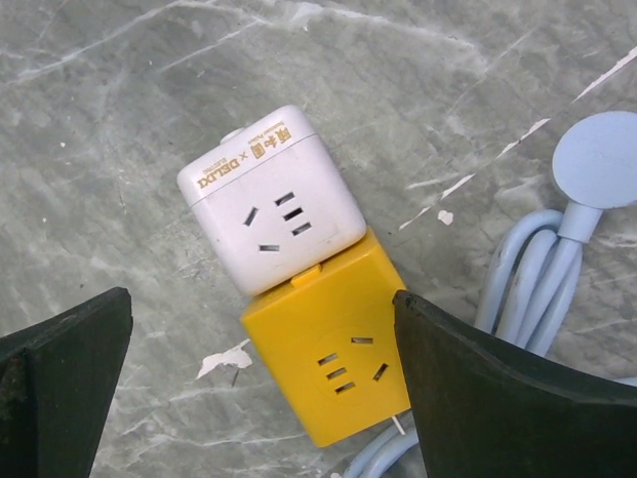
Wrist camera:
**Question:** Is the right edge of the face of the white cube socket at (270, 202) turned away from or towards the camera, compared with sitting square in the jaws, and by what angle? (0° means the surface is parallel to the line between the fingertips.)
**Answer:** 7° towards.

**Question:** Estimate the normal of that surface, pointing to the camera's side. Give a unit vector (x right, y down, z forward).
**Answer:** x=-0.04, y=0.10, z=-0.99

